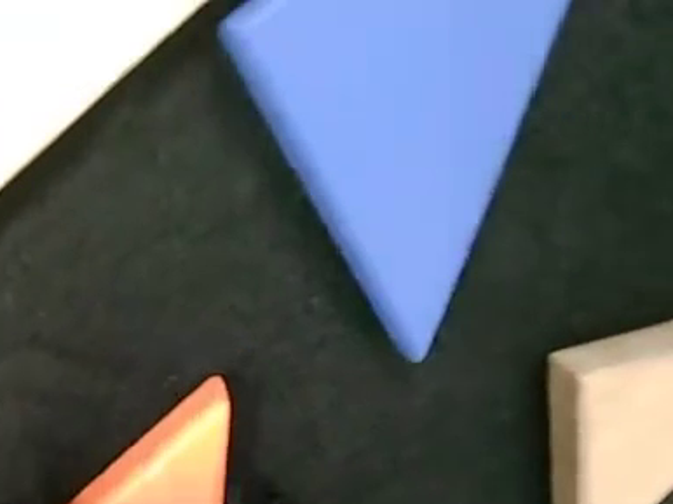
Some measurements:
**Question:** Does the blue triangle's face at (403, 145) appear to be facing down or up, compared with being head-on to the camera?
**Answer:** down

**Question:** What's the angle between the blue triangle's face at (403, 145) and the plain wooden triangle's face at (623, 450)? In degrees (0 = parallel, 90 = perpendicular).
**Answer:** 1°

